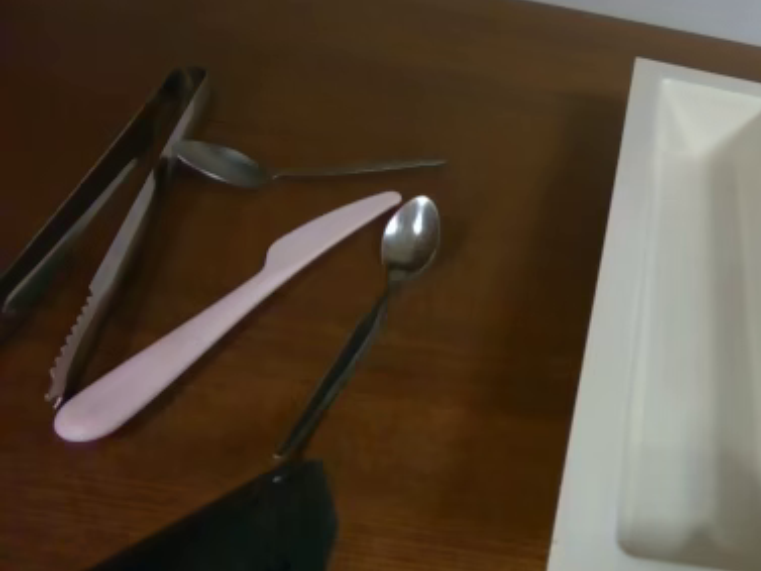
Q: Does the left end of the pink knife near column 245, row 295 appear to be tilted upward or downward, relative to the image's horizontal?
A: downward
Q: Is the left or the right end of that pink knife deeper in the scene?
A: the right end
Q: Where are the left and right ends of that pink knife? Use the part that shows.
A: column 67, row 439 and column 387, row 181
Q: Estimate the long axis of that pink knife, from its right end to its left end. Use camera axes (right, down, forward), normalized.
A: (-0.57, 0.60, -0.56)
